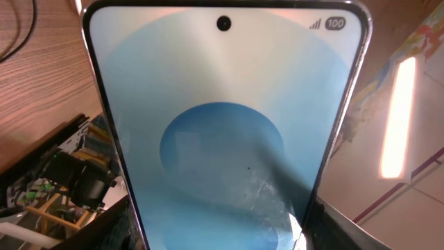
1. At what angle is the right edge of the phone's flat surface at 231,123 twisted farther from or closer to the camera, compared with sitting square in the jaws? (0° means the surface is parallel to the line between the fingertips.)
Closer to the camera by 1 degree
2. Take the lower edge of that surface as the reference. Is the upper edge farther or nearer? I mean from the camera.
Nearer
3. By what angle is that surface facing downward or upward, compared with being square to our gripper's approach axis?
Downward by 3 degrees
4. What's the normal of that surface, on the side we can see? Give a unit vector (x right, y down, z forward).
(-0.02, 0.49, -0.87)
